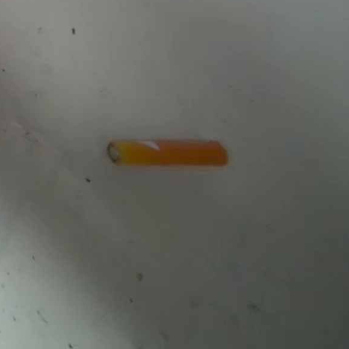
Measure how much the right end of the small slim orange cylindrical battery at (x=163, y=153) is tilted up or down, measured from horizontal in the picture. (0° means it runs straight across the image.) 0°.
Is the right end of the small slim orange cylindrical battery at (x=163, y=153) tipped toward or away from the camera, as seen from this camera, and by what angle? 32° away from the camera.
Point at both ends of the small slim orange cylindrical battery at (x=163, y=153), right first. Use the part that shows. (x=226, y=153) and (x=107, y=153)
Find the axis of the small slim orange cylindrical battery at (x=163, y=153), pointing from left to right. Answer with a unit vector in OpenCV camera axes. [0.84, -0.12, 0.53]
